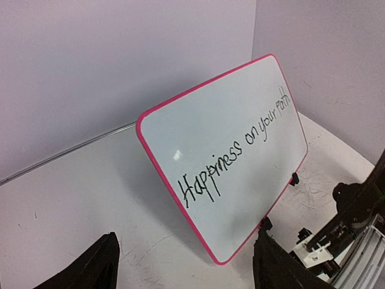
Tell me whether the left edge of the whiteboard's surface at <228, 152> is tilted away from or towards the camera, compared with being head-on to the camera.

towards the camera

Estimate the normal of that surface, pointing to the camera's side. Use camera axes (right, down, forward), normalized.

x=0.56, y=-0.05, z=-0.83

